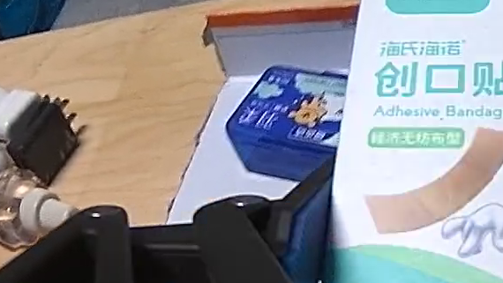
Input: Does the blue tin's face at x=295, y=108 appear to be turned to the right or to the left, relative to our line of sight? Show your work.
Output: Normal (right, down, forward): (-0.32, -0.69, -0.65)
Result: left
